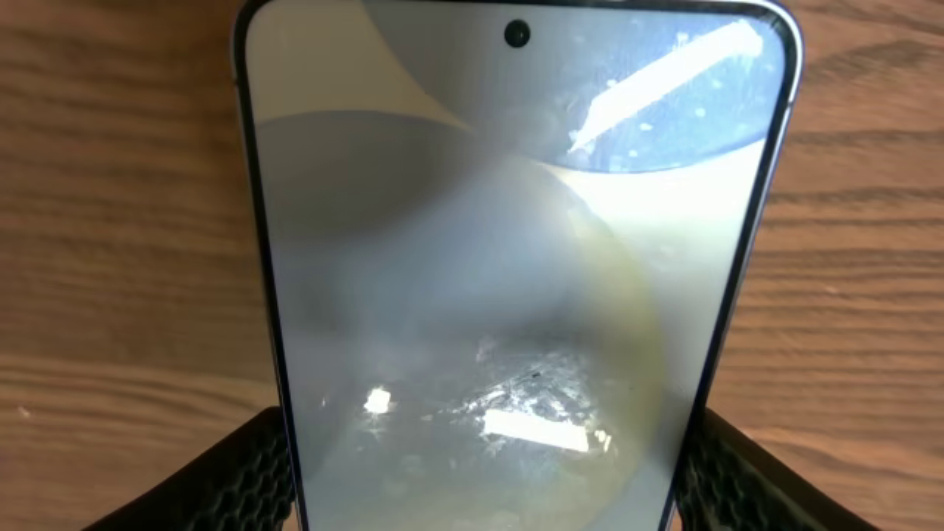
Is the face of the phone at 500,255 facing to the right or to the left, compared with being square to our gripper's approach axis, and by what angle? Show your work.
Normal (right, down, forward): [-0.04, 0.37, -0.93]
Fingers: [0.01, -0.44, 0.90]
Result: 2° left
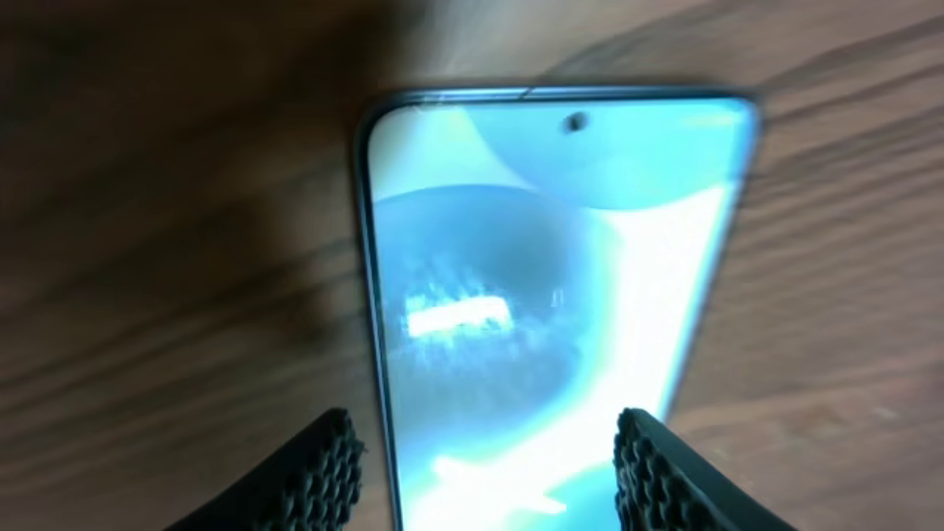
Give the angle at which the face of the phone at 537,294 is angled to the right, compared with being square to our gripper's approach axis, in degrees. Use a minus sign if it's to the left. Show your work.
Normal (right, down, forward): [0.22, 0.49, -0.84]
Fingers: [0.01, -0.44, 0.90]
Result: 13
